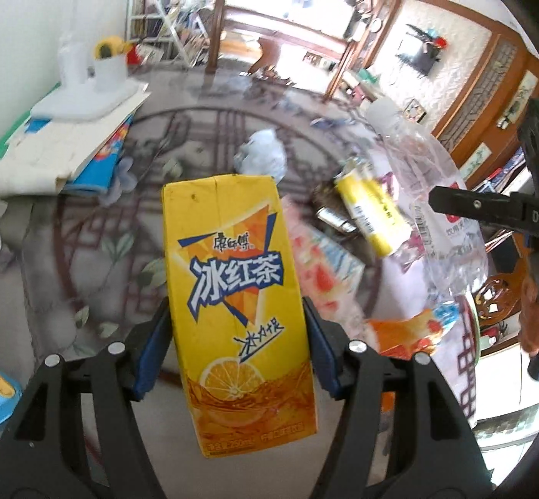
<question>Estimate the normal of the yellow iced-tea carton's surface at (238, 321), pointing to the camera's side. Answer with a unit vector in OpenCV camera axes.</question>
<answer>[0.27, -0.25, -0.93]</answer>
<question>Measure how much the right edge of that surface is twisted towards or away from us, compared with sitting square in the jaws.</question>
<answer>8° away</answer>
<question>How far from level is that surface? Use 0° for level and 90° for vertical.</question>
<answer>14°</answer>
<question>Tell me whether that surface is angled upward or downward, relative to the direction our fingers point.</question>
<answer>up</answer>
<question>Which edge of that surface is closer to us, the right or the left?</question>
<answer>left</answer>
